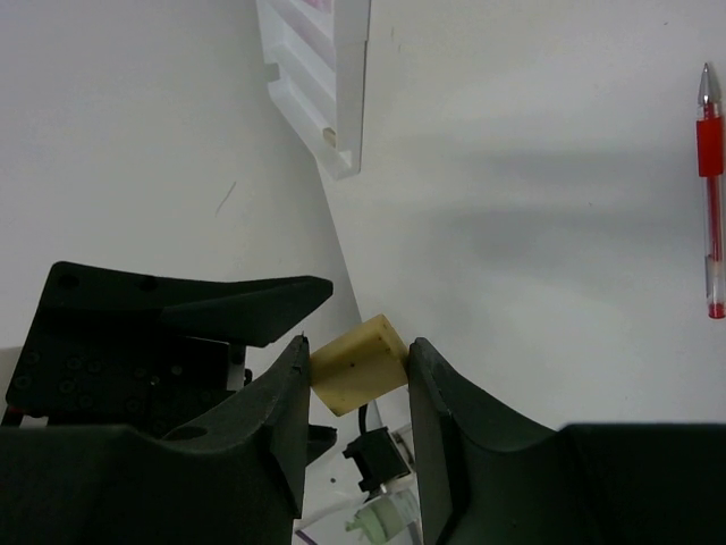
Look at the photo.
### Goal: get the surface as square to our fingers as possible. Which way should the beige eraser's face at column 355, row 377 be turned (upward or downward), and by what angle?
turn it 23 degrees downward

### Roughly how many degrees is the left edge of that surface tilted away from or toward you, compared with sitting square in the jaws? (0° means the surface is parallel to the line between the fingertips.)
5 degrees away from me

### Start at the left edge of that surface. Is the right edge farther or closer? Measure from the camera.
closer

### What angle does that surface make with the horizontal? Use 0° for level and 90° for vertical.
58 degrees

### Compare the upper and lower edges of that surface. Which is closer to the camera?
the upper edge

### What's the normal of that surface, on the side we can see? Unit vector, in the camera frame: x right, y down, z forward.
x=-0.10, y=0.42, z=-0.90

